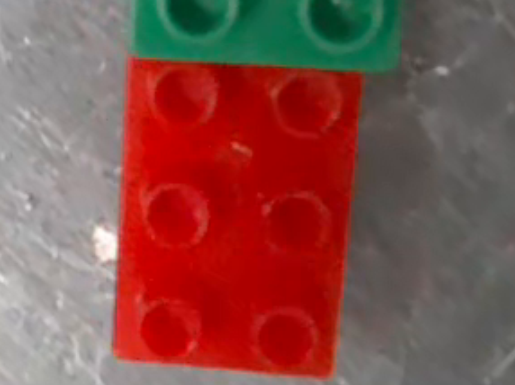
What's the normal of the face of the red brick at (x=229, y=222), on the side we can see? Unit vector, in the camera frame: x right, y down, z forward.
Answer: x=0.11, y=0.36, z=-0.93
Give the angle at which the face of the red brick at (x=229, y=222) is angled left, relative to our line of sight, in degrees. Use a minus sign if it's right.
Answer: -6
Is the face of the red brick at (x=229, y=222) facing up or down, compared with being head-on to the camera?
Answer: Down.
